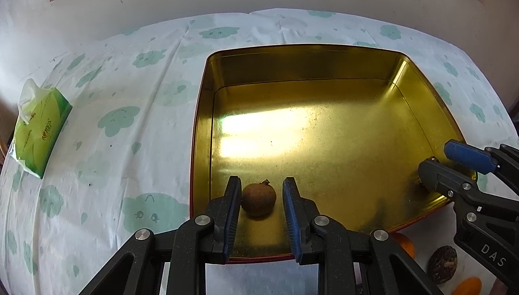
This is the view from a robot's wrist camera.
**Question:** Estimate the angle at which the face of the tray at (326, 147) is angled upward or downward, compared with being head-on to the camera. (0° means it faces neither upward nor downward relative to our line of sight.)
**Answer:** Upward by 30°

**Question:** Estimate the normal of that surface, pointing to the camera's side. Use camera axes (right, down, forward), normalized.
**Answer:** x=-0.03, y=-0.49, z=-0.87

